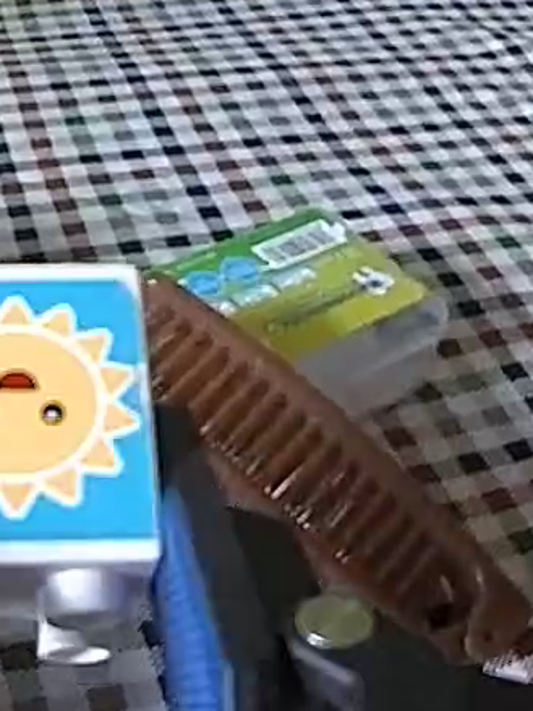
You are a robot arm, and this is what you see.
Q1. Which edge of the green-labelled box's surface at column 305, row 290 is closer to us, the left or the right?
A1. Left.

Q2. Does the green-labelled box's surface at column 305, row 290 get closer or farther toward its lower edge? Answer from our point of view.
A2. Closer.

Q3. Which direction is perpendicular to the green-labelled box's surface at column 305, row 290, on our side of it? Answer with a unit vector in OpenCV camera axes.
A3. (0.12, -0.74, -0.66)

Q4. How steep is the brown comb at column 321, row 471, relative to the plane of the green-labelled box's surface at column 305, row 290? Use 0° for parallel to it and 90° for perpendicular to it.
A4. 17 degrees.

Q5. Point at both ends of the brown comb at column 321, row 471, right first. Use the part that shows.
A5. column 506, row 652 and column 133, row 289

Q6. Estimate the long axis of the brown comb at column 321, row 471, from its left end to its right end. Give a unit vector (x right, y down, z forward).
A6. (0.72, 0.68, -0.17)

